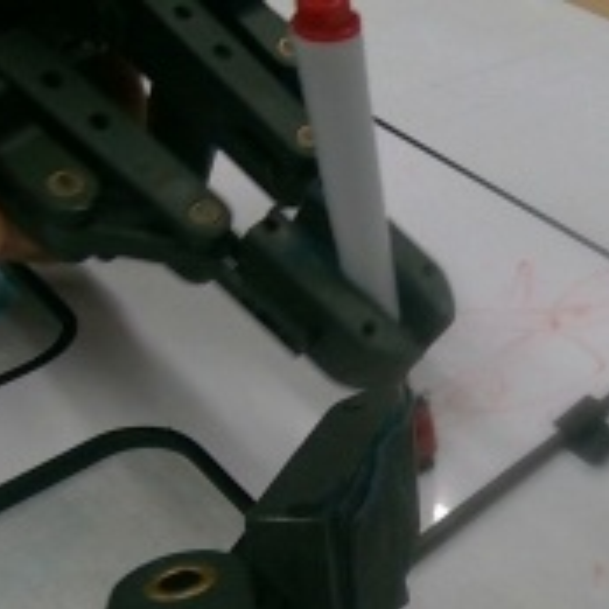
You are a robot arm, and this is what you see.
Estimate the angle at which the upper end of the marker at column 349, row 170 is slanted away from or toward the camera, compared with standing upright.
Toward the camera by 5 degrees
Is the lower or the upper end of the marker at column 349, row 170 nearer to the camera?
The upper end
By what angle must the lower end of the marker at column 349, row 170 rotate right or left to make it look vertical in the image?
Turn it left by 10 degrees
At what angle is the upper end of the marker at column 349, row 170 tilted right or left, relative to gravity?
Left by 5 degrees
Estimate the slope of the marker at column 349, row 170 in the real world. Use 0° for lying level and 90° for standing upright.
83 degrees
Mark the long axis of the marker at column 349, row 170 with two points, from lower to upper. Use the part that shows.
column 377, row 319 and column 318, row 0
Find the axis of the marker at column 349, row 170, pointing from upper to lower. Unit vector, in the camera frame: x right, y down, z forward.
[0.18, 0.72, 0.67]
